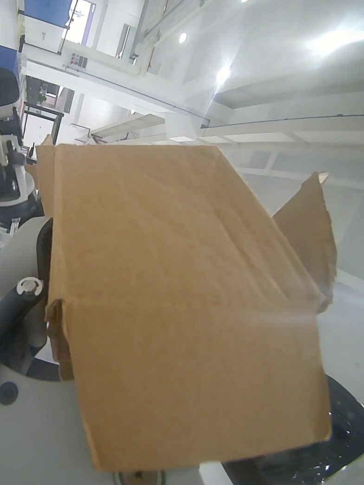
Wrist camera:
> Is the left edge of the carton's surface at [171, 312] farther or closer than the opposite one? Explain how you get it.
Normal (right, down, forward): x=0.42, y=-0.53, z=-0.74
Result: closer
